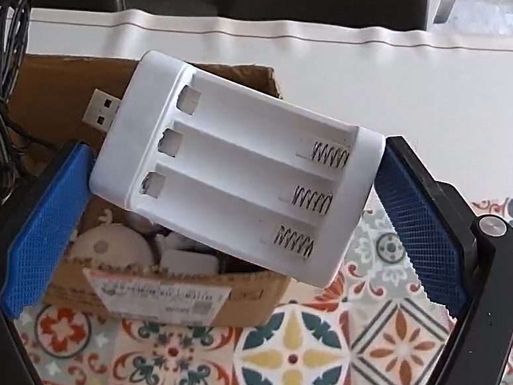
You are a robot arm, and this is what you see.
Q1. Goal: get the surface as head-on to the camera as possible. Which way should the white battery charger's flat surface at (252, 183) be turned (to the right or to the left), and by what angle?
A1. Turn it 2° to the right.

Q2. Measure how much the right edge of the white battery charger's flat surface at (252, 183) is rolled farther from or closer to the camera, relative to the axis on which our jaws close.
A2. 5° closer to the camera.

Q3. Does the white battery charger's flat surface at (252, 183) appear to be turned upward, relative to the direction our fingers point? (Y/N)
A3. Y

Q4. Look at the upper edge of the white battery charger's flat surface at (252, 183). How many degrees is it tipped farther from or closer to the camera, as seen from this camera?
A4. 2° closer to the camera.

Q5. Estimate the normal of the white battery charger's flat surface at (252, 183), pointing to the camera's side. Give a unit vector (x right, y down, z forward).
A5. x=-0.03, y=0.05, z=-1.00

